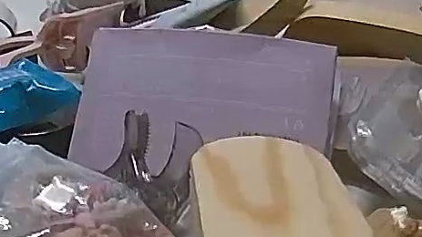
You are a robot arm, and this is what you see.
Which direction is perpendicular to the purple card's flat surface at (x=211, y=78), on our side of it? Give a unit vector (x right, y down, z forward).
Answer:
x=-0.11, y=-0.50, z=-0.86
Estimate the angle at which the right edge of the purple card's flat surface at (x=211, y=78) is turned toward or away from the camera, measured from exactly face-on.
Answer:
toward by 8 deg
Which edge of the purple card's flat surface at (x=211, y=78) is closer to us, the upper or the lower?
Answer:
lower
